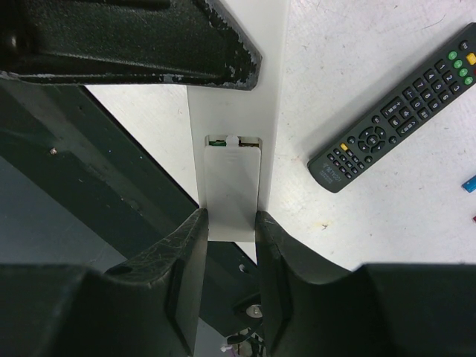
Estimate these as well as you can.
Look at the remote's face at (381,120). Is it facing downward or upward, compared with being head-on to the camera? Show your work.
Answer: Normal (right, down, forward): x=0.00, y=0.44, z=-0.90
Result: Downward.
